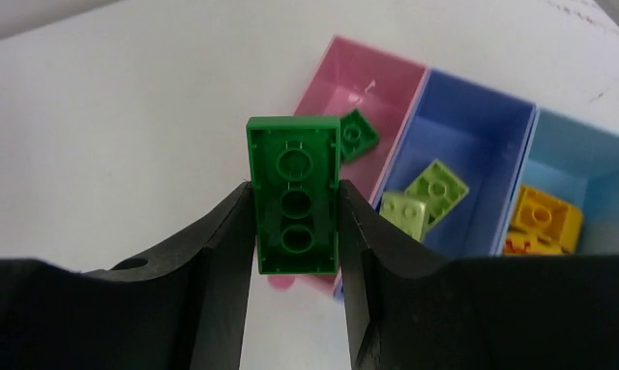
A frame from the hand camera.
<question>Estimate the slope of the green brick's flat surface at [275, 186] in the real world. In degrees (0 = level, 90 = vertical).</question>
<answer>45°</answer>
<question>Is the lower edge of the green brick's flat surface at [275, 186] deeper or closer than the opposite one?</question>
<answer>deeper</answer>
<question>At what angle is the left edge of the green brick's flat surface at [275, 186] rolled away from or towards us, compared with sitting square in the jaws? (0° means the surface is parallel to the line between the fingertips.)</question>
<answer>towards us by 2°</answer>
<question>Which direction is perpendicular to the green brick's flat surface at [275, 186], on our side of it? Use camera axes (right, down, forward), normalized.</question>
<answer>(0.04, 0.46, -0.89)</answer>
